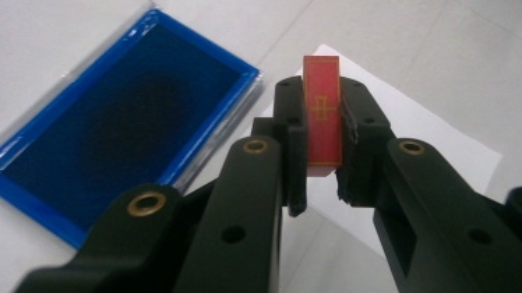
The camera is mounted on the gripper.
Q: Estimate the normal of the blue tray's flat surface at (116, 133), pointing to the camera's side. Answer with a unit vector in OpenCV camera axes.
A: x=0.02, y=-0.31, z=-0.95
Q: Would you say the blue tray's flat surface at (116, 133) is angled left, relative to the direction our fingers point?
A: nope
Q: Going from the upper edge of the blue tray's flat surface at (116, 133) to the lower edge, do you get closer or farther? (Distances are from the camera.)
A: closer
